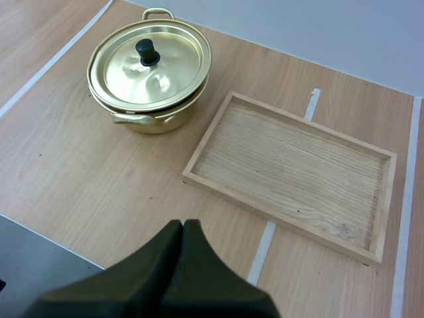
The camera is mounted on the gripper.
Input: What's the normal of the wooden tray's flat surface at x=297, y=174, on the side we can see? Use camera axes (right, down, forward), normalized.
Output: [0.02, -0.44, -0.90]
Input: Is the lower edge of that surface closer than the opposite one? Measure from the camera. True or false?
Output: True
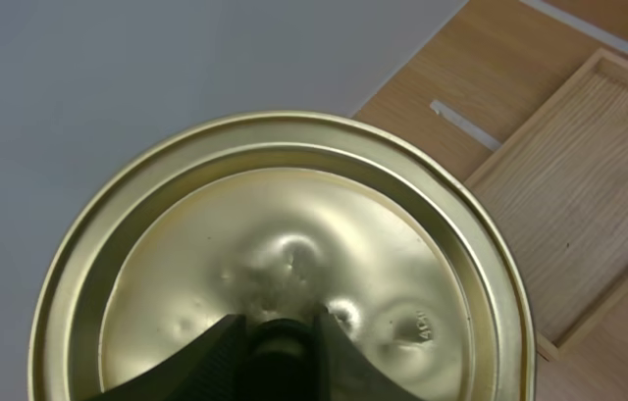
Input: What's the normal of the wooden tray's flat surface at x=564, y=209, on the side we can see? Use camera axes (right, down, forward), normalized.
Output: [-0.23, -0.34, -0.91]
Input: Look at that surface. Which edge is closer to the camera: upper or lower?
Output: Lower
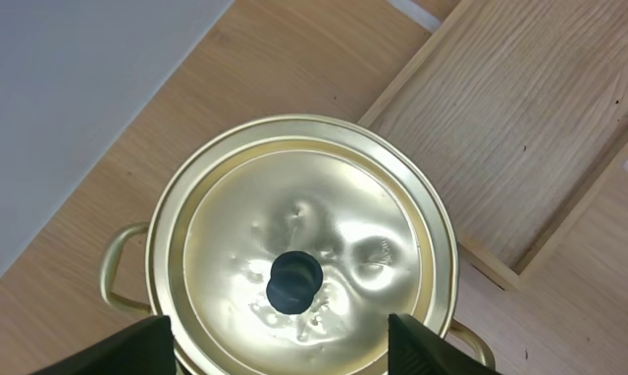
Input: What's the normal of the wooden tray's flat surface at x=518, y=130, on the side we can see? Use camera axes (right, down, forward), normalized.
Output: [-0.07, -0.20, -0.98]
